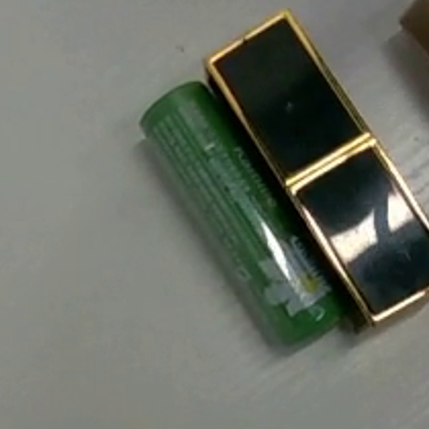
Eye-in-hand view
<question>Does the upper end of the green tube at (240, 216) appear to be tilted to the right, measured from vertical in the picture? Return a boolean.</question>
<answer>false</answer>
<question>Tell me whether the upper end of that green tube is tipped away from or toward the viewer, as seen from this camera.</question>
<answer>away from the viewer</answer>
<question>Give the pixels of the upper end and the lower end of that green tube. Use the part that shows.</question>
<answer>(163, 96) and (316, 337)</answer>
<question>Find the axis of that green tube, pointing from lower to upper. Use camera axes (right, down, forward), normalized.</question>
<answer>[-0.52, -0.83, 0.19]</answer>
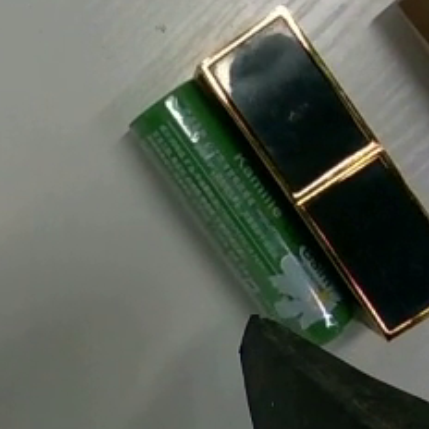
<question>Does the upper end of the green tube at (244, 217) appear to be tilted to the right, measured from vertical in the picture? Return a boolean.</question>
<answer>false</answer>
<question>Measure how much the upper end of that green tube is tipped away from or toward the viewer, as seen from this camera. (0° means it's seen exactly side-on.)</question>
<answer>toward the viewer by 7°</answer>
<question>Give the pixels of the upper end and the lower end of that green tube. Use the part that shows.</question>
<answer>(161, 99) and (331, 340)</answer>
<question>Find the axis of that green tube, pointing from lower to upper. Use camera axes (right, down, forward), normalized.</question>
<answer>[-0.57, -0.82, -0.10]</answer>
